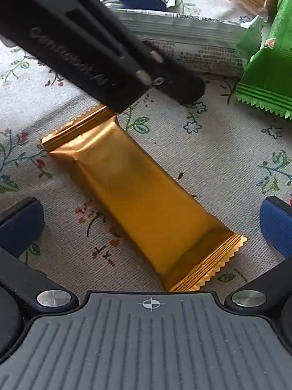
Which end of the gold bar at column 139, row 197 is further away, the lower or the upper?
upper
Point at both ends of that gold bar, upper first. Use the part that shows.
column 66, row 115 and column 214, row 277
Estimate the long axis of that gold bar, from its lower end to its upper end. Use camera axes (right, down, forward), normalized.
(-0.64, -0.69, 0.34)
